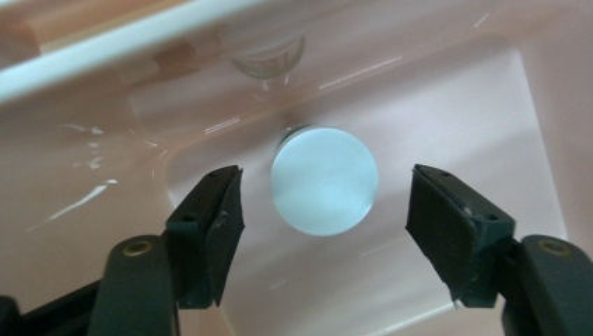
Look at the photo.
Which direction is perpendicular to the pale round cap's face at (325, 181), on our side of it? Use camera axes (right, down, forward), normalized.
x=0.05, y=0.12, z=-0.99

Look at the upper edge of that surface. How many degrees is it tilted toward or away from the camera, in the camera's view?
Toward by 10 degrees

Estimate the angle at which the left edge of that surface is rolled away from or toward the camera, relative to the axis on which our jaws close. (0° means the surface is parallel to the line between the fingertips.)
Toward by 3 degrees

